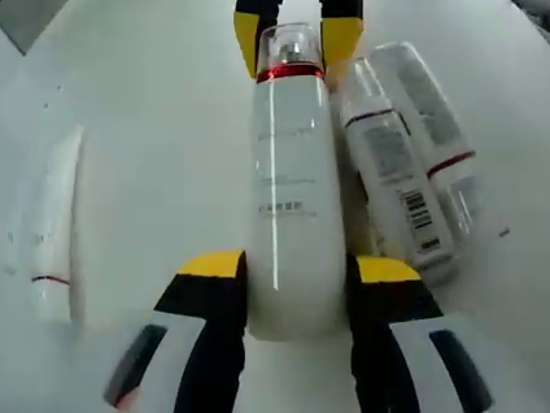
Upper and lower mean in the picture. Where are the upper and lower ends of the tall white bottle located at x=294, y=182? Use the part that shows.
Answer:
x=288, y=24 and x=302, y=339
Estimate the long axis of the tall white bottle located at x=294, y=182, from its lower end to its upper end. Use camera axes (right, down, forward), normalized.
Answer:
(-0.01, -0.96, 0.28)
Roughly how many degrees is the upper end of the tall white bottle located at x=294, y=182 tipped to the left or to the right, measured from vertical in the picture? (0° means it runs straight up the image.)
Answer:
3 degrees left
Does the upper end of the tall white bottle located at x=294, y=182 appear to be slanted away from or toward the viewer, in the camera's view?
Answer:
away
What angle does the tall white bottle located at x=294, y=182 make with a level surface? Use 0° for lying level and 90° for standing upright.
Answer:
1 degree
